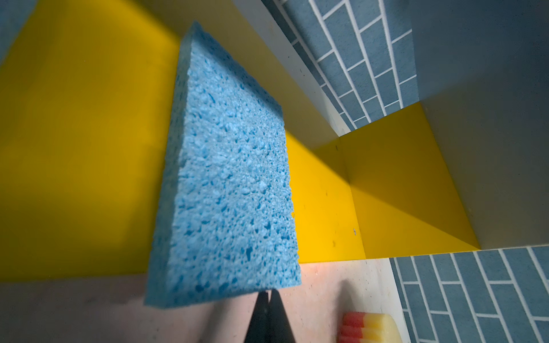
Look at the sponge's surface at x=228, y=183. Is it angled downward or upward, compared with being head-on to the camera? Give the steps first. Normal (right, down, forward): (0.76, -0.35, -0.54)
Result: Up
